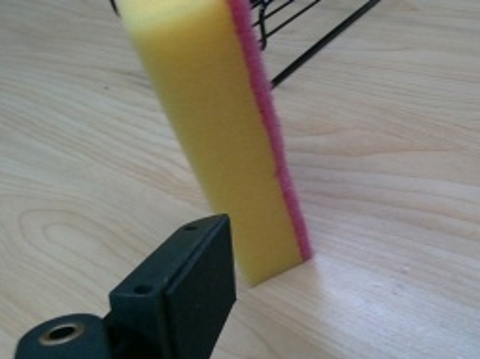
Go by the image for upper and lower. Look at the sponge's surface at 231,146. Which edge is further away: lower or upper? Lower.
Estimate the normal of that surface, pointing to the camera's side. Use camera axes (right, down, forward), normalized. x=0.26, y=0.58, z=-0.77
